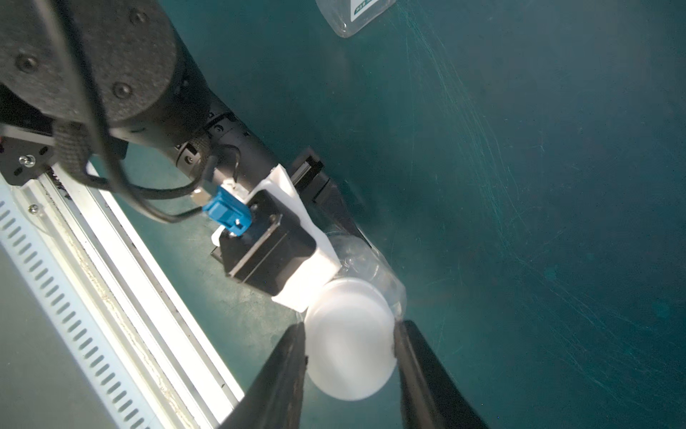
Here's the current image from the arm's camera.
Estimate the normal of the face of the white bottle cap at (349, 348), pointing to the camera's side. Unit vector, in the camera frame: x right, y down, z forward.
x=-0.06, y=-0.12, z=-0.99
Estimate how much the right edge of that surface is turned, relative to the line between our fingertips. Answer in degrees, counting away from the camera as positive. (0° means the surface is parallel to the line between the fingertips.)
-3
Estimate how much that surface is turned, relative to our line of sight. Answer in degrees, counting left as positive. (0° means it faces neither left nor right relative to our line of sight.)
2
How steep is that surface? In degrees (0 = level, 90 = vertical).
8°
